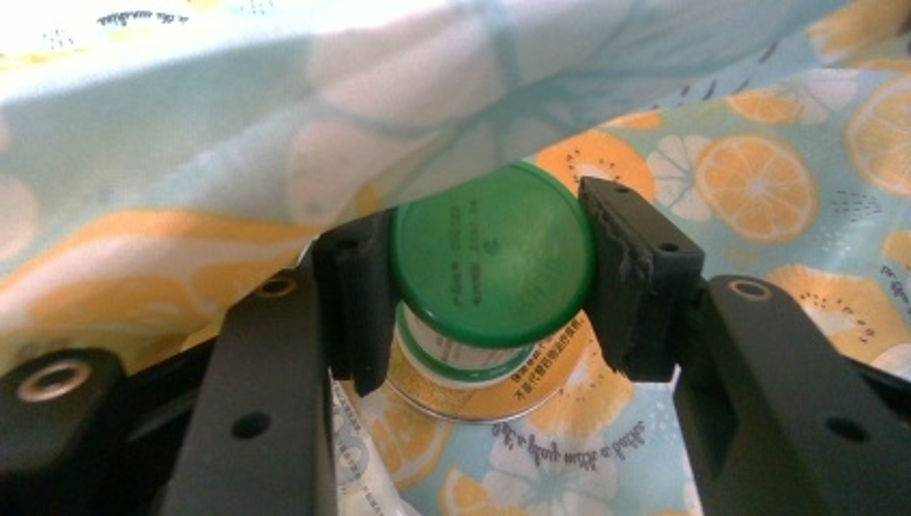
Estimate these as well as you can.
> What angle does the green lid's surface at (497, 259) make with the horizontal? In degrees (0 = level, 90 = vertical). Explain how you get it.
Normal (right, down, forward): x=0.05, y=-0.38, z=-0.92
Up: x=0.03, y=-0.41, z=-0.91
Result: 2 deg
